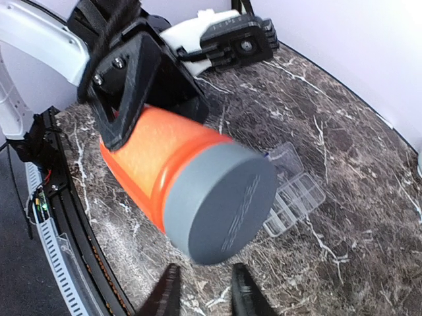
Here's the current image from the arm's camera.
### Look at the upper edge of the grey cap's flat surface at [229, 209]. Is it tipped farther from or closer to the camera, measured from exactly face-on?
Closer to the camera.

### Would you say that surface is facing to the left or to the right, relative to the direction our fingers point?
To the right.

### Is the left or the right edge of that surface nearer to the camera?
The left edge.

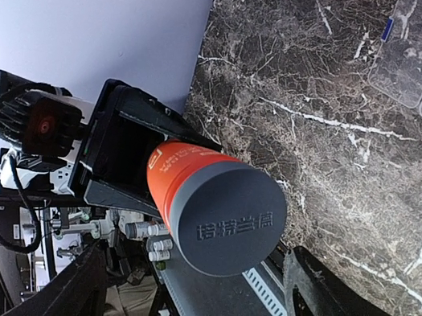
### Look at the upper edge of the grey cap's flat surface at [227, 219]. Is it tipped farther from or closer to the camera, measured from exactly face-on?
Closer to the camera.

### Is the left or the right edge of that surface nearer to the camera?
The left edge.

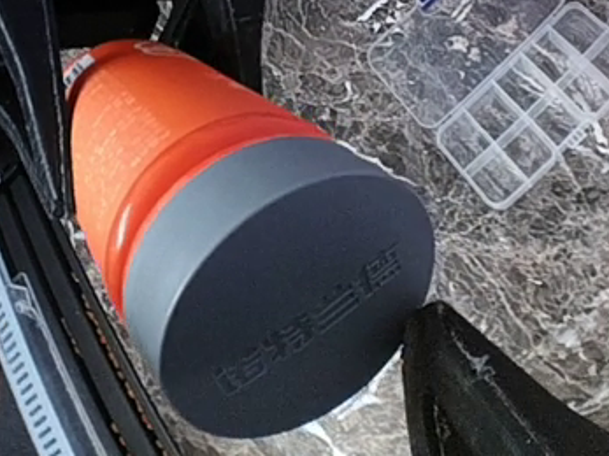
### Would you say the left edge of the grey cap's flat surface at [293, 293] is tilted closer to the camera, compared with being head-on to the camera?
Yes.

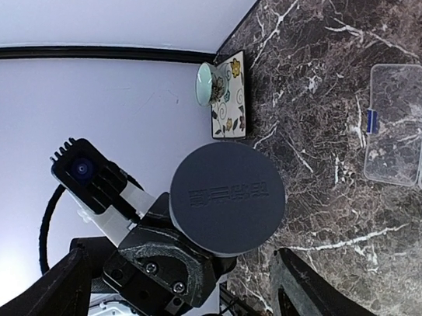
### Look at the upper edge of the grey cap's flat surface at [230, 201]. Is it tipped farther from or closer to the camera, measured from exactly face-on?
Farther from the camera.

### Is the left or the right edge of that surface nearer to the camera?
The left edge.

